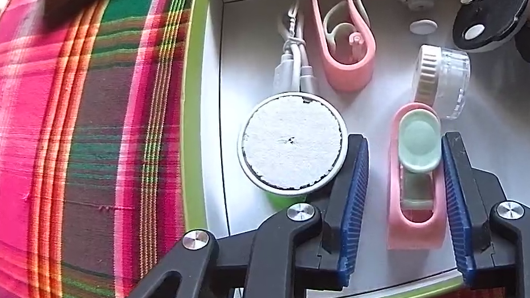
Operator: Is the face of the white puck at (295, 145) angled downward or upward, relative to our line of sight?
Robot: Up
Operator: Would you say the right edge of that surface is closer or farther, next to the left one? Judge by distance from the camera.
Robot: Closer
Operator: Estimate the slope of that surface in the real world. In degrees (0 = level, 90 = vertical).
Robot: 6 deg
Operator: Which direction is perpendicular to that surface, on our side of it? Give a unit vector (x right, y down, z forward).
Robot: (-0.28, -0.41, -0.87)
